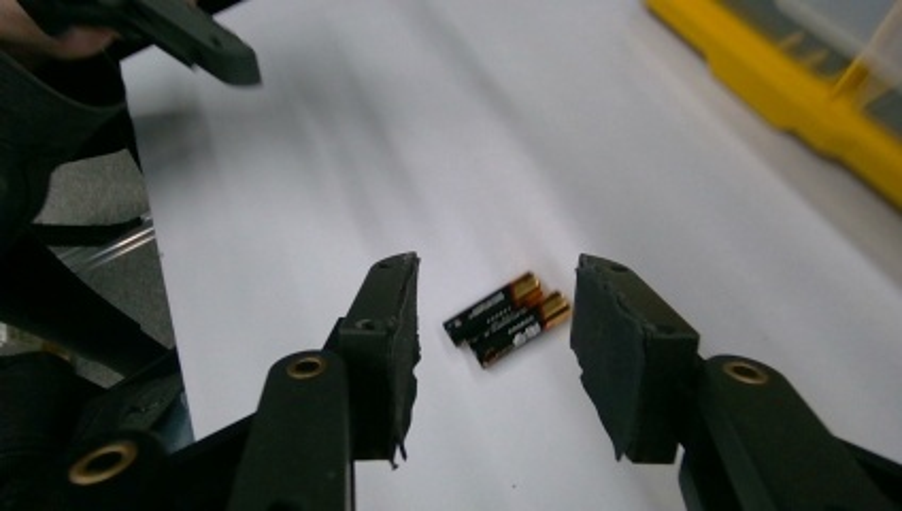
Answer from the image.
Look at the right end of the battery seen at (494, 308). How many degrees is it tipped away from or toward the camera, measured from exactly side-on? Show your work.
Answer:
Ends: right (538, 281); left (449, 335)
Axis, left to right (right, down, forward): (0.86, -0.51, 0.07)
Result: Away by 5°.
